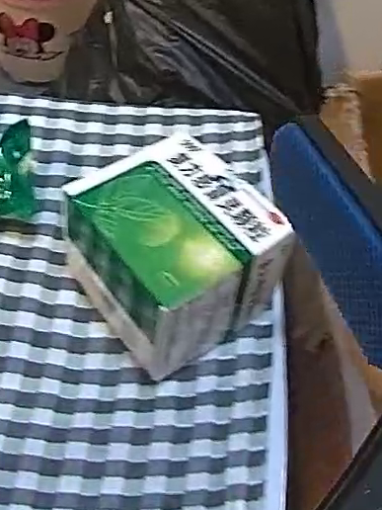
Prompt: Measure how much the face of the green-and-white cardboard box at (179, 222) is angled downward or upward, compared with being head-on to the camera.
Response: Up by 39°.

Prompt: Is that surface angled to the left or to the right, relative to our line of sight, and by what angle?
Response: Right by 3°.

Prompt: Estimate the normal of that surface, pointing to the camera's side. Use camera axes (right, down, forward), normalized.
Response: (0.06, -0.58, -0.81)

